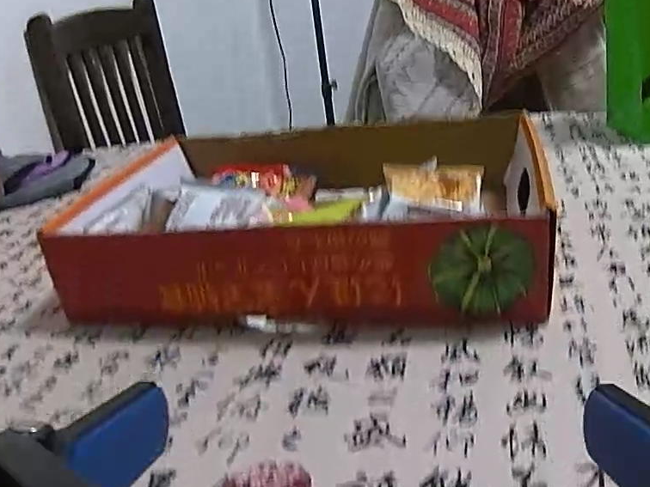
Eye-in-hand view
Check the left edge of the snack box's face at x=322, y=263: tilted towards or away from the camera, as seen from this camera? Away.
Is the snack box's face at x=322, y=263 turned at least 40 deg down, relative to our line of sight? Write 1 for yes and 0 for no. 0
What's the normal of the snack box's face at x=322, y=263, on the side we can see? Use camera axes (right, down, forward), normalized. [-0.21, 0.46, -0.86]
